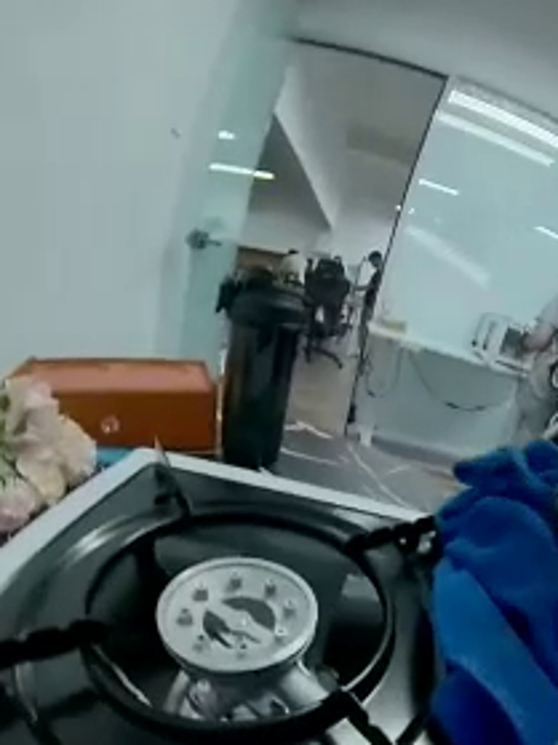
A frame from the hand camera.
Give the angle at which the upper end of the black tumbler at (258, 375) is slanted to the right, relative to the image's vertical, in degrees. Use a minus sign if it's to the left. 9
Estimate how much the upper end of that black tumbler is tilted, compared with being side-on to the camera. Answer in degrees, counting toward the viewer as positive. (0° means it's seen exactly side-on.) 16
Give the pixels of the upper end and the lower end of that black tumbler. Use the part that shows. (276, 280) and (246, 468)
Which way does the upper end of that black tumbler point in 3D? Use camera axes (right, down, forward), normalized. (0.17, -0.95, -0.25)
